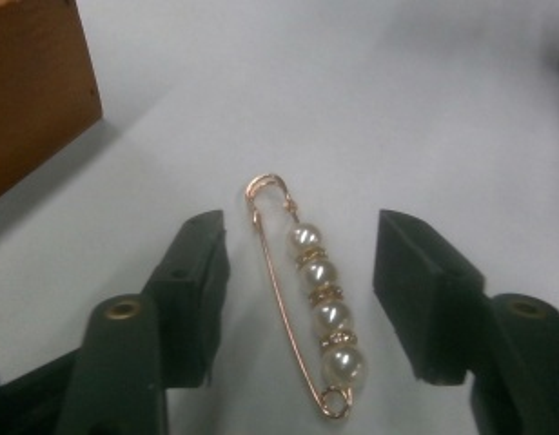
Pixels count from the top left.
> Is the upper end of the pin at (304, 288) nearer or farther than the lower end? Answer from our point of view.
Farther.
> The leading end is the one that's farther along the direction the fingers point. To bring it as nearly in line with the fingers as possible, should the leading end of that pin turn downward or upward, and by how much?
Turn it down by 36 deg.
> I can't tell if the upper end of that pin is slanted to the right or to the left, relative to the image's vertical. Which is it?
Left.
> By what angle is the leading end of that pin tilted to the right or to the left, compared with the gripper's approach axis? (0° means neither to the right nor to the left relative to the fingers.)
Left by 18 deg.
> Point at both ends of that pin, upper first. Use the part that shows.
(264, 174) and (348, 416)
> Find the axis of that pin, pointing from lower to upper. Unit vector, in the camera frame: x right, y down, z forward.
[-0.27, -0.78, 0.56]
